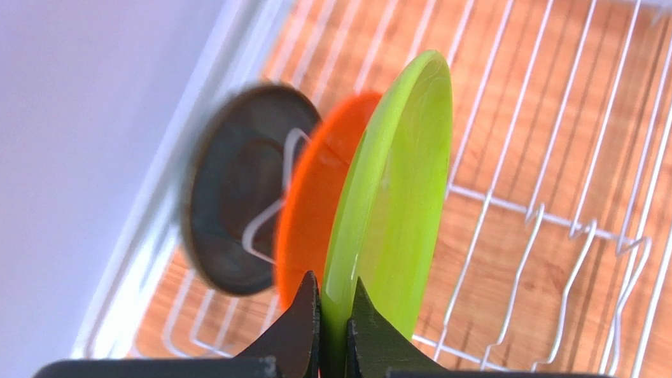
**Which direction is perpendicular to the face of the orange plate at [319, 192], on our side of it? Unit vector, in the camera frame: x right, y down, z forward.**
(0.76, 0.21, -0.62)

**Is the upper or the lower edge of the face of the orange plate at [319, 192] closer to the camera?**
the upper edge

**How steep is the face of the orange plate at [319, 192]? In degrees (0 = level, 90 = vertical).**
65 deg

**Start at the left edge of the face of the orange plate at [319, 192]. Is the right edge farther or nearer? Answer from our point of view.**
farther

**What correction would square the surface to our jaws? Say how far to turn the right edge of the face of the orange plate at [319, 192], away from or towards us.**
turn it towards us by 50 deg

